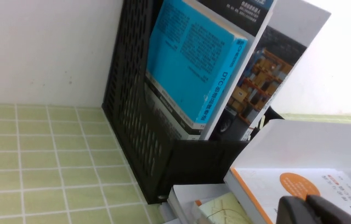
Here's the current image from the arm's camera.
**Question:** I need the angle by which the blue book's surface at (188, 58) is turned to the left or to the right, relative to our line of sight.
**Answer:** 55 degrees to the left

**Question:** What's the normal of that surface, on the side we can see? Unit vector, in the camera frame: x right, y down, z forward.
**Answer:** (-0.82, -0.11, -0.55)

